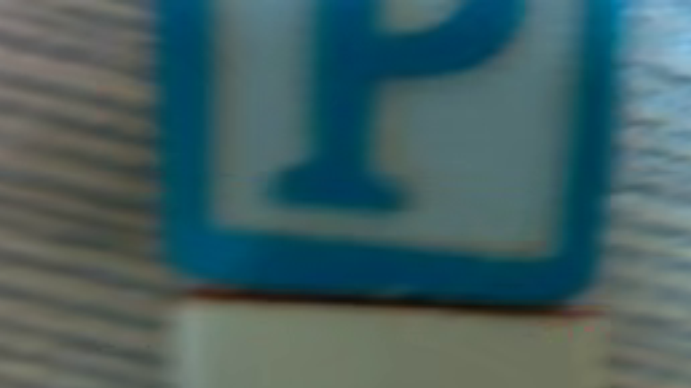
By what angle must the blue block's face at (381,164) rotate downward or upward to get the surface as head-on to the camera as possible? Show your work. Normal (right, down, forward): [-0.12, 0.04, -0.99]
Result: turn it 1 degree upward
